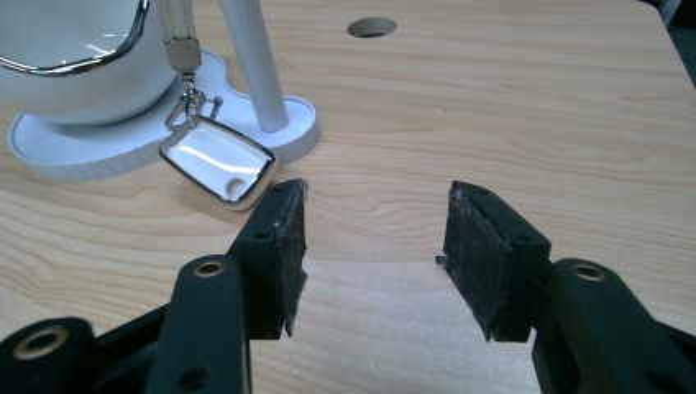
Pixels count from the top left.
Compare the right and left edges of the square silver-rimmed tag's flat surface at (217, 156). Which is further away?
Left.
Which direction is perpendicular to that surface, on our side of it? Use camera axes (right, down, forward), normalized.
(-0.14, -0.30, -0.94)
